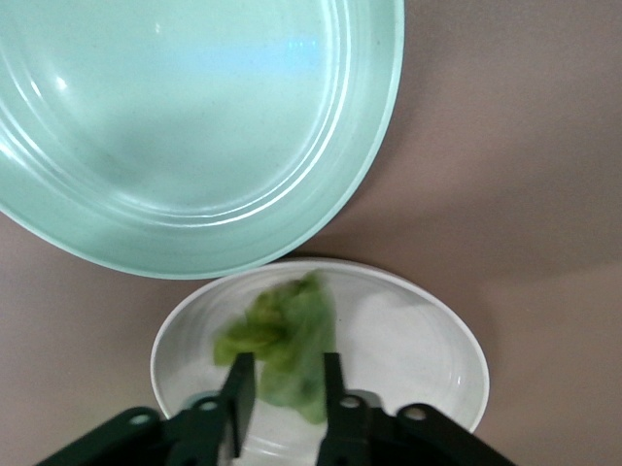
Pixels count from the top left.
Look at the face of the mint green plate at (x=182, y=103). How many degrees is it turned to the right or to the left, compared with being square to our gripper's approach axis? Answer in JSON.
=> {"direction": "left", "degrees": 6}
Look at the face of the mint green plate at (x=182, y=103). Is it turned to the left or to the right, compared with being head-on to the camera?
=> Left
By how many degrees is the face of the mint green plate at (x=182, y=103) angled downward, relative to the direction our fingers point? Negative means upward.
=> 21
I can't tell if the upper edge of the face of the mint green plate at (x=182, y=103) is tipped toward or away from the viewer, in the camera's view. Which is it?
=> Toward
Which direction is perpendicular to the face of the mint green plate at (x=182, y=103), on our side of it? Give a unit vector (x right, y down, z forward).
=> [-0.09, 0.45, -0.89]
